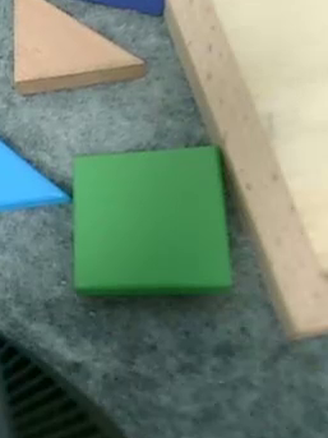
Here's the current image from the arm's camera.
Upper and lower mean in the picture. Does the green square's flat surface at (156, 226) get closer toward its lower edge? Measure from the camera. yes
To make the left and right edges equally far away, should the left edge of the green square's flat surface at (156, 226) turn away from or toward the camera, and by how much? turn it away from the camera by 4 degrees
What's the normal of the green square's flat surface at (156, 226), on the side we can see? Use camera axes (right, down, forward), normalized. x=0.08, y=-0.30, z=-0.95
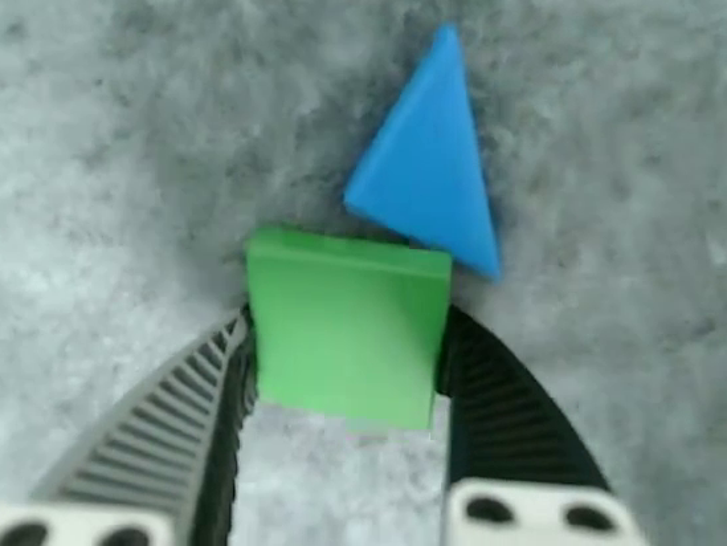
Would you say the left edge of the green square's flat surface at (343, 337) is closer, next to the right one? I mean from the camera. no
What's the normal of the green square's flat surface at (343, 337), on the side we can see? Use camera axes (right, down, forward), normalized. x=-0.10, y=0.51, z=-0.86
